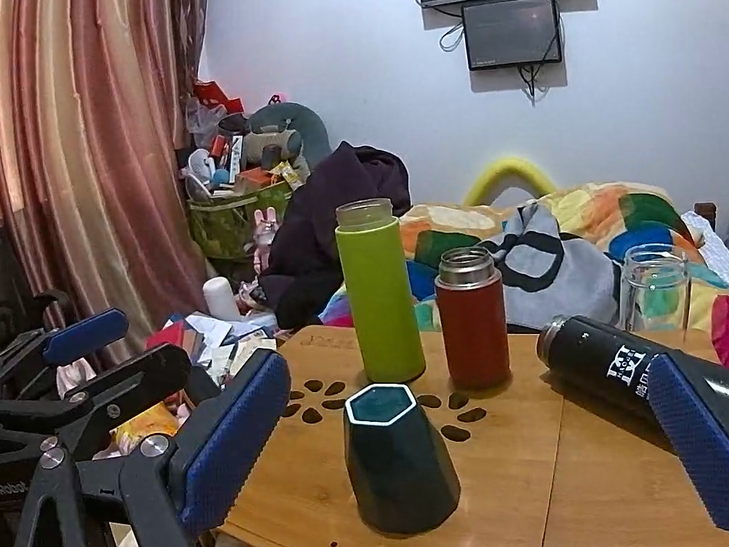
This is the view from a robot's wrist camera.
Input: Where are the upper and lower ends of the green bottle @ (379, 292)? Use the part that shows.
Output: (363, 200) and (398, 383)
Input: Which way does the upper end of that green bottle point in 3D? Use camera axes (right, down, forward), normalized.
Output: (-0.18, -0.94, -0.30)
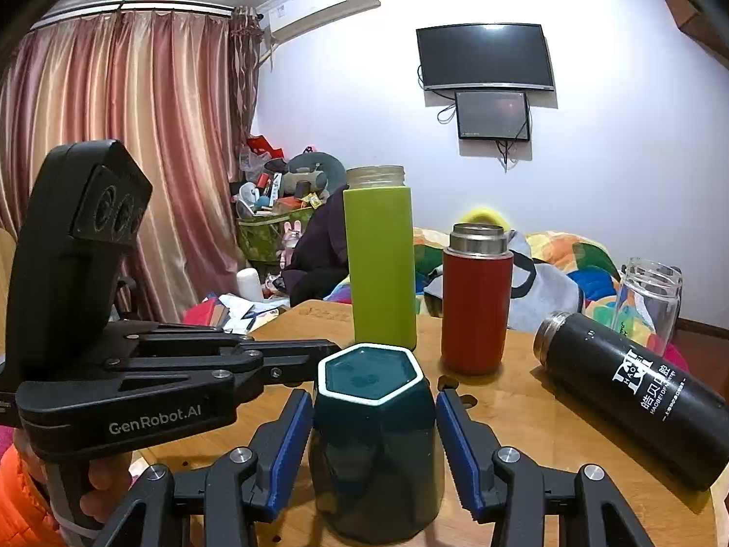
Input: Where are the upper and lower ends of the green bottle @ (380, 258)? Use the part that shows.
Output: (375, 166) and (384, 350)
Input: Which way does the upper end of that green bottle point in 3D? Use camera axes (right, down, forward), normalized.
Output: (-0.06, -0.96, -0.27)
